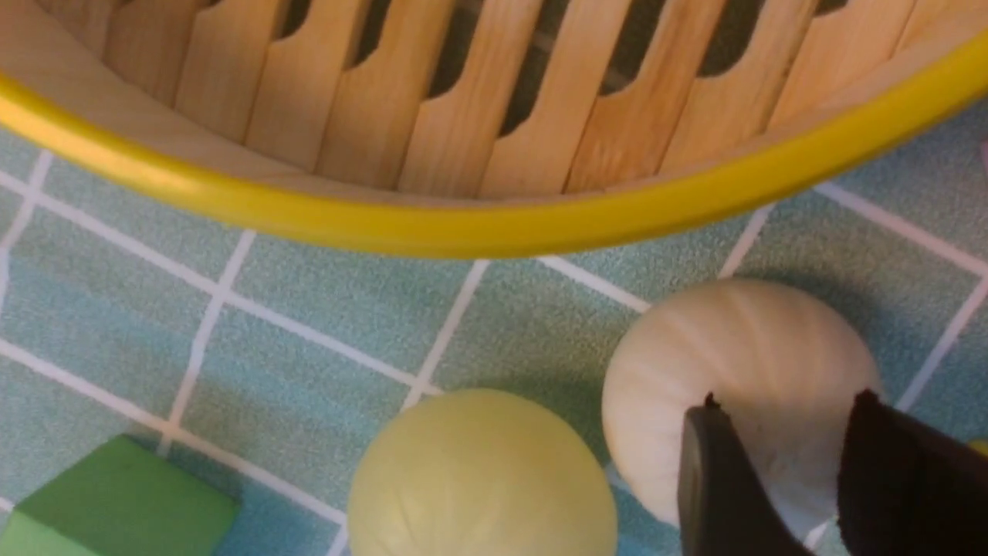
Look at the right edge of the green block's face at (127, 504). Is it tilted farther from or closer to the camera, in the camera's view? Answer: farther
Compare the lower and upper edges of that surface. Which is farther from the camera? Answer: upper
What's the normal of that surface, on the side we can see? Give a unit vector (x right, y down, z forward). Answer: [0.50, -0.83, -0.27]
